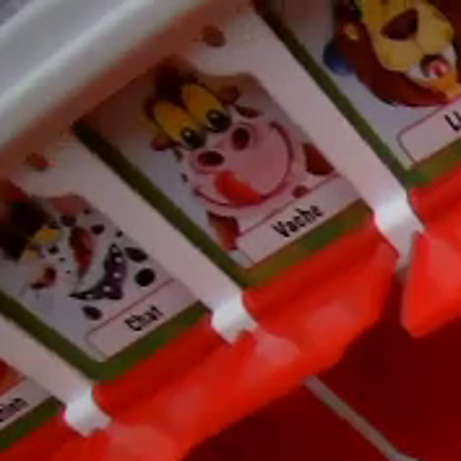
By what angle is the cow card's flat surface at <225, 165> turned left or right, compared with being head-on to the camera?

left by 12°

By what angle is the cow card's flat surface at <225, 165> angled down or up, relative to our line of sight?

down by 24°

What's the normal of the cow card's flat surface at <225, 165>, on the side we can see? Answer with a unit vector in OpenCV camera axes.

[-0.19, 0.45, -0.87]

